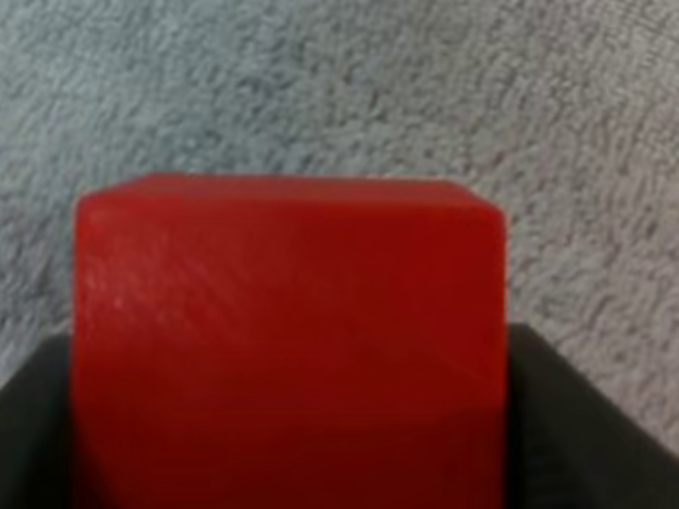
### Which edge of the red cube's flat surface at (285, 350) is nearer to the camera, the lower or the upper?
upper

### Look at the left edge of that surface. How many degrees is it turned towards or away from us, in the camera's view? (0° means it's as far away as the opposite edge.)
4 degrees towards

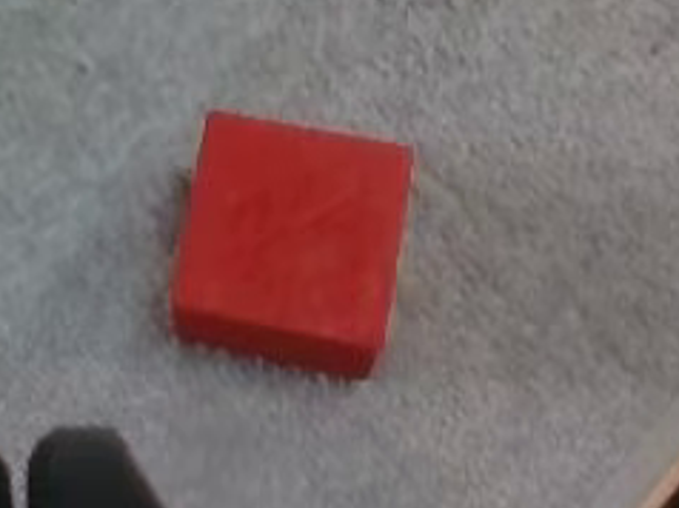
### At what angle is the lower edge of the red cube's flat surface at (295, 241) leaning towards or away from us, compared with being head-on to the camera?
11 degrees towards

